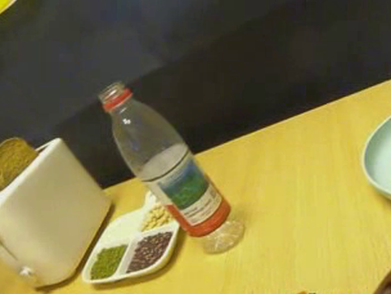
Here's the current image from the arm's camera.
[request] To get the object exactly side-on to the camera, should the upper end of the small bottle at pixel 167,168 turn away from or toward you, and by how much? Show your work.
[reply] Ends: upper 108,87; lower 234,245
Axis, lower to upper (right, down, forward): x=-0.55, y=-0.81, z=-0.20
Result: Turn it away from me by 13 deg
